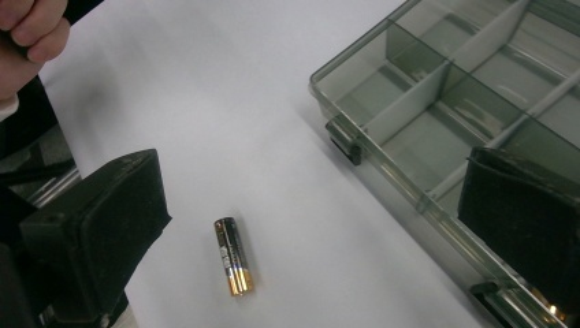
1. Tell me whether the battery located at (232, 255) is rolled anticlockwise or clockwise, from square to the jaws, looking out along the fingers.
Anticlockwise.
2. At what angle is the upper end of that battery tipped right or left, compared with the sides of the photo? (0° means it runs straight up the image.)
15 degrees left.
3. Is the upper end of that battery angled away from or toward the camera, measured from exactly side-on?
Away.
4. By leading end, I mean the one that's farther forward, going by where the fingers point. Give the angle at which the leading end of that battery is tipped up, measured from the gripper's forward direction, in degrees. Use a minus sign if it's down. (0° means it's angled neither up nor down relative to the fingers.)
48
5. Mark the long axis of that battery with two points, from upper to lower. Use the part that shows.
(223, 218) and (242, 294)
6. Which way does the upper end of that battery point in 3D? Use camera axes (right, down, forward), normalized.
[-0.33, -0.86, 0.39]
